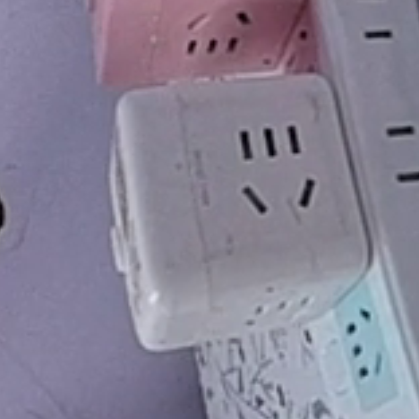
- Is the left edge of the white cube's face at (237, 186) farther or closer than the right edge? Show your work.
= Normal (right, down, forward): x=0.16, y=-0.35, z=-0.92
Result: closer
